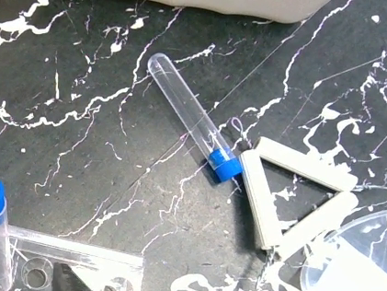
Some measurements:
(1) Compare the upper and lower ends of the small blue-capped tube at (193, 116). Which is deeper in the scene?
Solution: upper
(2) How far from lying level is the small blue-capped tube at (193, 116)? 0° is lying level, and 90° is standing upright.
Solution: 1 degree
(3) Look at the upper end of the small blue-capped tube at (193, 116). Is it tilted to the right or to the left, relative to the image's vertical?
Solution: left
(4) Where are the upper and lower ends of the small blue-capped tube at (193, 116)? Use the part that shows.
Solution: (152, 56) and (234, 176)
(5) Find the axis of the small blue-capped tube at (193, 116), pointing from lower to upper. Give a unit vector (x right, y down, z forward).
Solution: x=-0.54, y=-0.83, z=0.17
